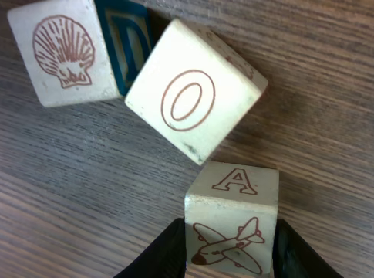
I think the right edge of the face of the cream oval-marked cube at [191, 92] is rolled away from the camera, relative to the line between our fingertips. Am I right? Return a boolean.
False
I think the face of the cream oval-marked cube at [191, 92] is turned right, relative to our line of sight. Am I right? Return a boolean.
False
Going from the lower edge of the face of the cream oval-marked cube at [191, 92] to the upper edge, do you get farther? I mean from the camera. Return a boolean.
False
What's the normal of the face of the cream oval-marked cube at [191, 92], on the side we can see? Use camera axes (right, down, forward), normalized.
x=-0.36, y=0.31, z=-0.88
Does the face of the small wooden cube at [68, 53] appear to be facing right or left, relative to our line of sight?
Left.
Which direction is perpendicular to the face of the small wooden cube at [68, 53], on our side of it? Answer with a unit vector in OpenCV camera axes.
x=-0.34, y=0.33, z=-0.88
